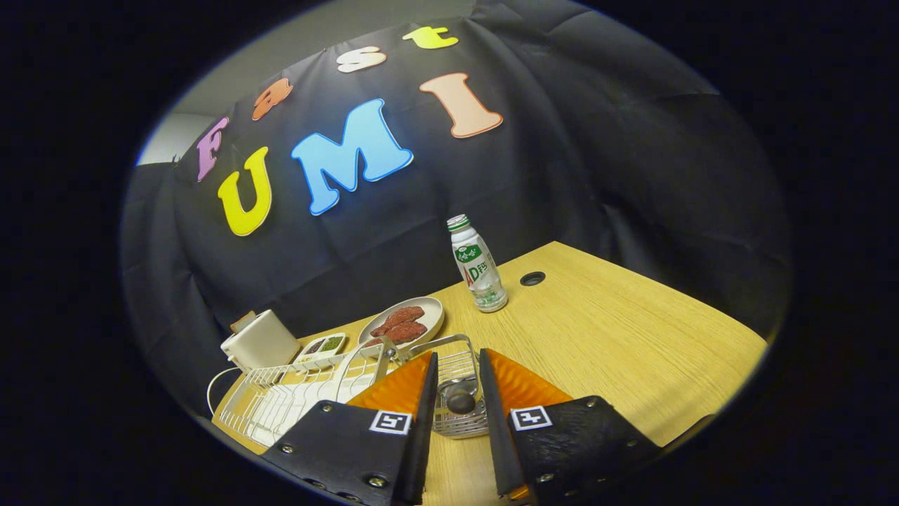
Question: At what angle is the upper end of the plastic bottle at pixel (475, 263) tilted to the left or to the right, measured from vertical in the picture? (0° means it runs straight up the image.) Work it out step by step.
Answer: Ends: upper (456, 216); lower (494, 311)
Result: To the left by 22°

